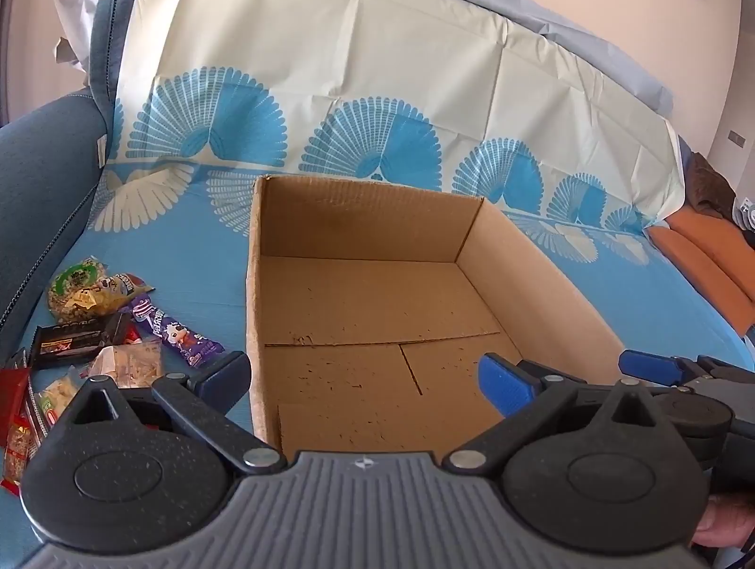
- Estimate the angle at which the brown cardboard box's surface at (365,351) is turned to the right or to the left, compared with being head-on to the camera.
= Right by 16°
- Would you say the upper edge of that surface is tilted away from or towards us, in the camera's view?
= Away
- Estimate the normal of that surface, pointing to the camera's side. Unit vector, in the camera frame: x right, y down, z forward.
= (0.24, -0.75, -0.62)
